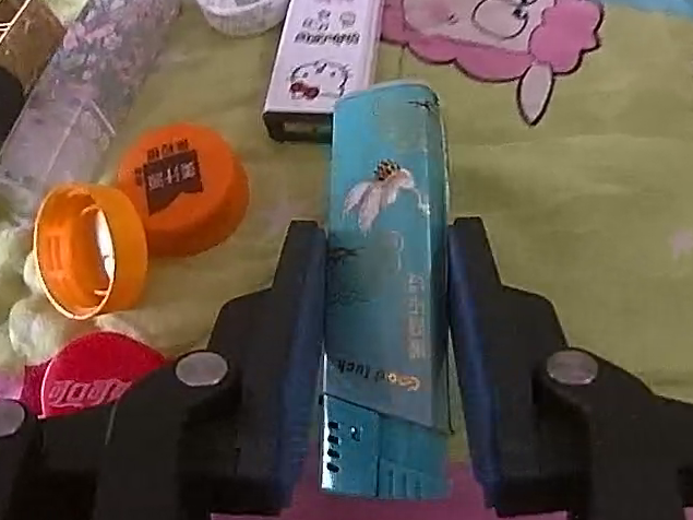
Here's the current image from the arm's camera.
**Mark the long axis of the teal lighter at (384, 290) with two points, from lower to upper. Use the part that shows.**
(375, 498) and (393, 80)

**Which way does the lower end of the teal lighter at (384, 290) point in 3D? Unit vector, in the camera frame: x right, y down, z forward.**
(-0.07, 0.95, -0.30)

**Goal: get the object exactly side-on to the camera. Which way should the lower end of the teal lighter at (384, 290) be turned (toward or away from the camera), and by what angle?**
Turn it away from the camera by 17 degrees

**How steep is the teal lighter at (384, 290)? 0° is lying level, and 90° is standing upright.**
5 degrees

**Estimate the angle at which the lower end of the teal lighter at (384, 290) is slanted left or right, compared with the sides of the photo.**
Left by 2 degrees

